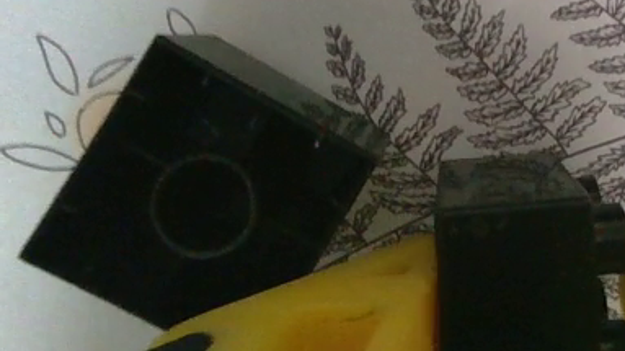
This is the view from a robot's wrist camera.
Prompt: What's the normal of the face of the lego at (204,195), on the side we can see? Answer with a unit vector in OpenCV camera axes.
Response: x=-0.22, y=0.22, z=-0.95

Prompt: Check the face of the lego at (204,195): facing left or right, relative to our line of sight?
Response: Left

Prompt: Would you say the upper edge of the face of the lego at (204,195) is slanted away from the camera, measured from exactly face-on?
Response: Nope

